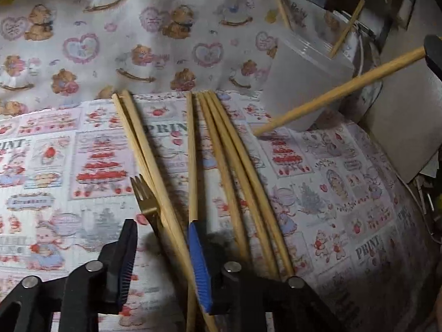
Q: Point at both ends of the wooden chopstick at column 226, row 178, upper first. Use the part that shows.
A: column 199, row 92 and column 245, row 265
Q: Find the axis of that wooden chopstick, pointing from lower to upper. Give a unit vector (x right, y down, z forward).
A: (-0.22, -0.80, 0.55)
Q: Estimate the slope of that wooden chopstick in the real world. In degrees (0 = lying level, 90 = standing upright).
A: 1 deg
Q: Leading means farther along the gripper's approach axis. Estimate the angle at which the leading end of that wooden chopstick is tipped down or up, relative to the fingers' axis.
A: 39 deg up
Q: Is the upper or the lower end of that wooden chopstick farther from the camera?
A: The upper end
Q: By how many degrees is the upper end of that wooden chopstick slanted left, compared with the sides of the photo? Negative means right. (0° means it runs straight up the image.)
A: 15
